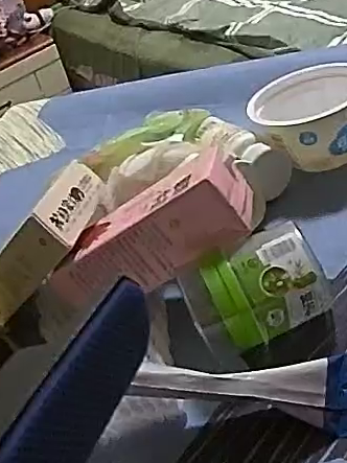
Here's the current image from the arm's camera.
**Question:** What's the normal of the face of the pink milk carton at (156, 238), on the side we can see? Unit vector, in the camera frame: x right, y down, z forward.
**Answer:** x=-0.19, y=0.43, z=-0.88

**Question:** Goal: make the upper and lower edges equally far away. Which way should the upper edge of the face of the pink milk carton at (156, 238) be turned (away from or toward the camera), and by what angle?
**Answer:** Turn it 27 degrees away from the camera.

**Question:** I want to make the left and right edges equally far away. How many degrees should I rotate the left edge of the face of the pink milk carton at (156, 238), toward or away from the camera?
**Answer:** Turn it 14 degrees toward the camera.

